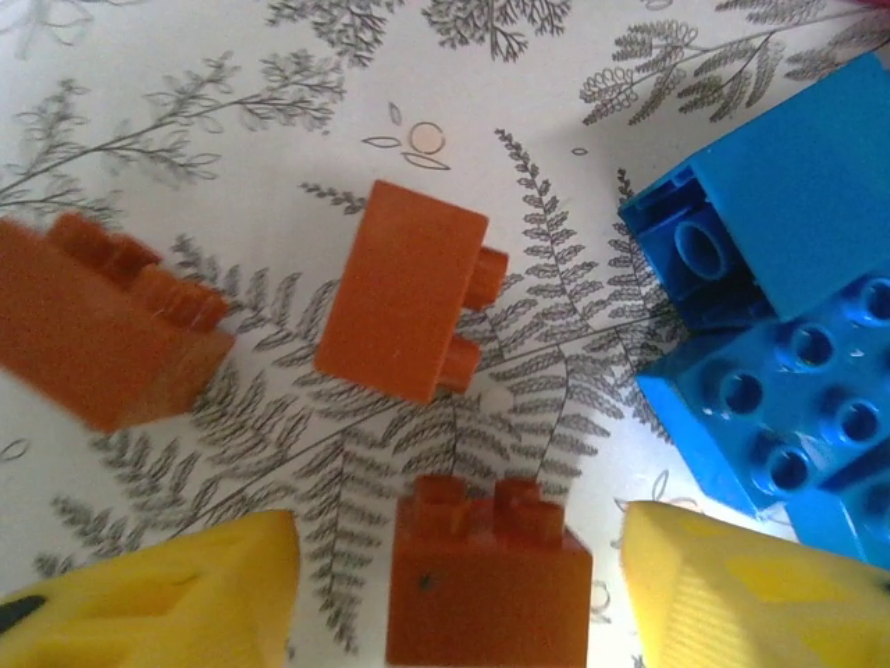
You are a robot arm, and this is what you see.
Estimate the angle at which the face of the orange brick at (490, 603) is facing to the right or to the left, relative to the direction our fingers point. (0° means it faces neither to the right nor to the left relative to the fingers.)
right by 5 degrees
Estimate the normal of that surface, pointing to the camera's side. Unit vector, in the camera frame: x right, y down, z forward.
x=0.05, y=-0.04, z=-1.00
